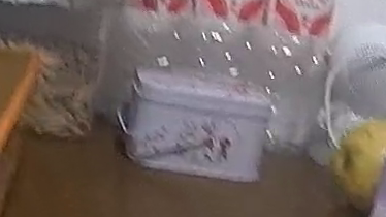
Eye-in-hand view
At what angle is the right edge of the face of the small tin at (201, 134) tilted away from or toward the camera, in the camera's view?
10 deg away from the camera
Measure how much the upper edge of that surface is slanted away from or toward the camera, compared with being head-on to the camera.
14 deg toward the camera
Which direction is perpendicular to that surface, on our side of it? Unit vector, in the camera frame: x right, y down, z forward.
x=0.16, y=0.20, z=-0.97
